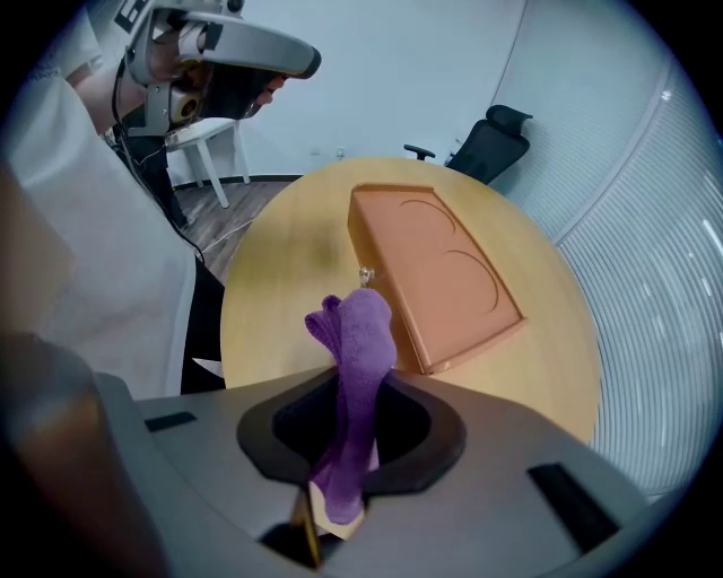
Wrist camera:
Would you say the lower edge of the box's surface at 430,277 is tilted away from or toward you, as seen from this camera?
Toward
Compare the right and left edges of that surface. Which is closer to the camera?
Left
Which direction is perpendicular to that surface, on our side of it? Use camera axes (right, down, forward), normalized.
(0.11, -0.47, -0.87)
